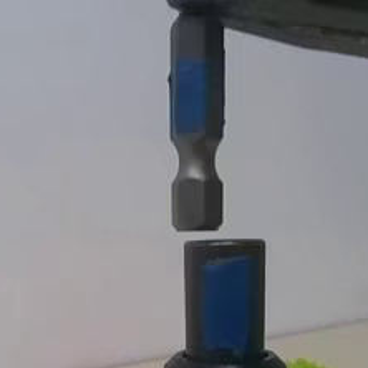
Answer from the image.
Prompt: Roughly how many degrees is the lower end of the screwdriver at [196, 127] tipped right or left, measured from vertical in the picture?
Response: 0°

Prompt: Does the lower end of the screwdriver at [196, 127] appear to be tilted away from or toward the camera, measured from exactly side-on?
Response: toward the camera

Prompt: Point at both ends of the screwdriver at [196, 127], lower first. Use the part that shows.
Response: [196, 231] and [197, 12]

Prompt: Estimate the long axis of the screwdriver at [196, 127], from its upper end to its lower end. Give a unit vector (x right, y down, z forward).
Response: [-0.01, 0.88, -0.47]

